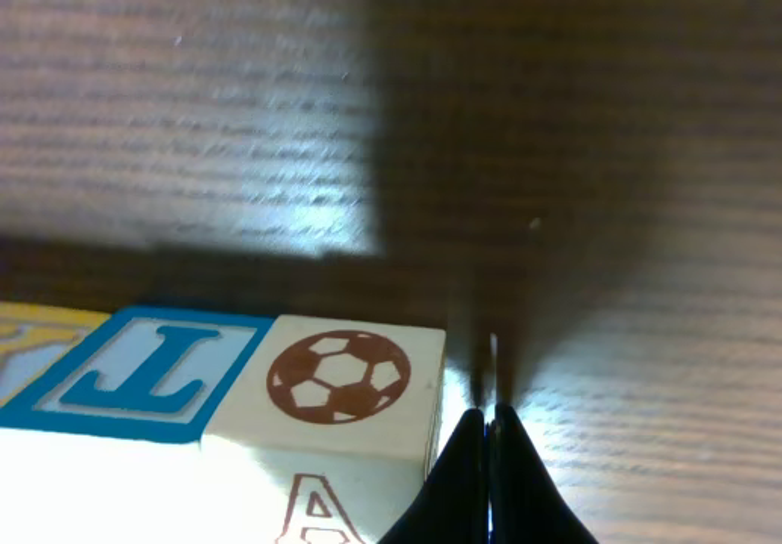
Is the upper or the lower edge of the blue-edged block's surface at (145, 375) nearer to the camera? Lower.
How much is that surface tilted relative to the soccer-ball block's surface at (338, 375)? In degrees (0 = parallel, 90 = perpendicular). 1°.
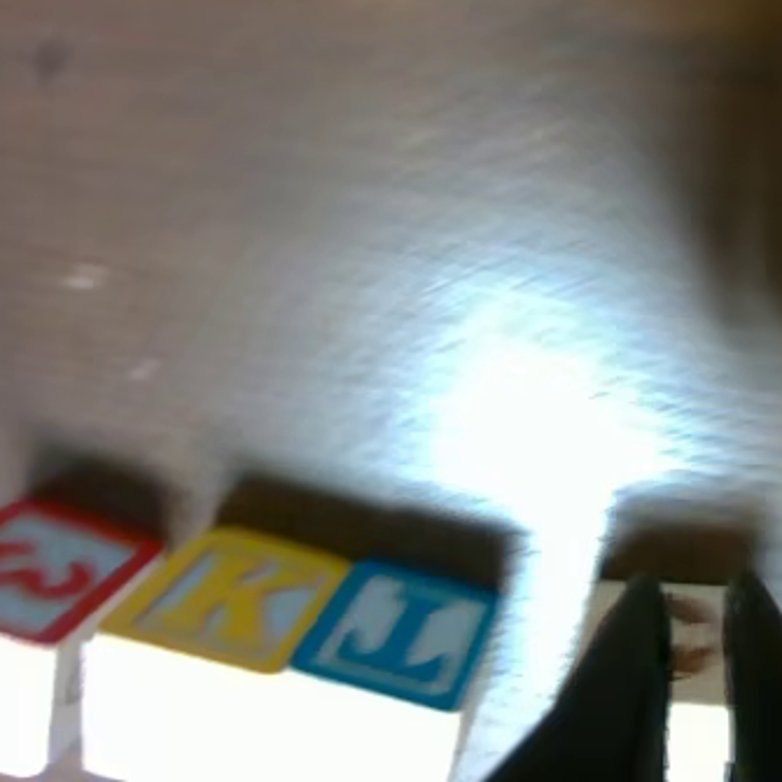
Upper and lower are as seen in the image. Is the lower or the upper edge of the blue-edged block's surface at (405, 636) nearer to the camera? Lower.
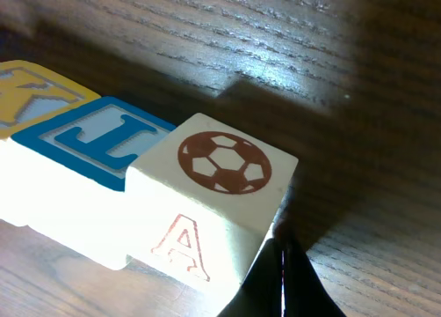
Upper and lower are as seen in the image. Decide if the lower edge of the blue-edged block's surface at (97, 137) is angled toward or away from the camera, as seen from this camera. Toward.
